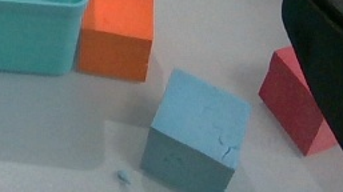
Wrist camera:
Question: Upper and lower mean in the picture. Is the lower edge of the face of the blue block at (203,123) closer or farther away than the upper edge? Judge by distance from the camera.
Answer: closer

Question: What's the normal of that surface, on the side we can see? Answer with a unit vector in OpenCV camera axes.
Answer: (0.19, -0.56, -0.80)

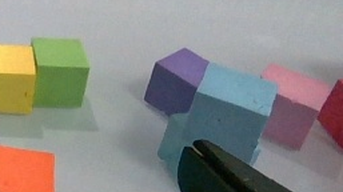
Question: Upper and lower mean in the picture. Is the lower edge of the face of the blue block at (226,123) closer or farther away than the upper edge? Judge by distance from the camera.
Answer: farther away

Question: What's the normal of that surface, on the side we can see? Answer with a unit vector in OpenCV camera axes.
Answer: (-0.23, 0.50, -0.84)

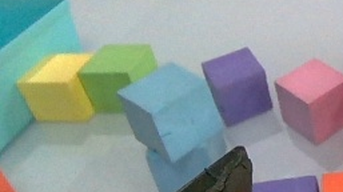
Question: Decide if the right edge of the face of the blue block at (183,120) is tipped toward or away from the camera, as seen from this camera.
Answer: away from the camera

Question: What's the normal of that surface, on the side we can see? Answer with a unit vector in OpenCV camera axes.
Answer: (0.58, 0.32, -0.75)

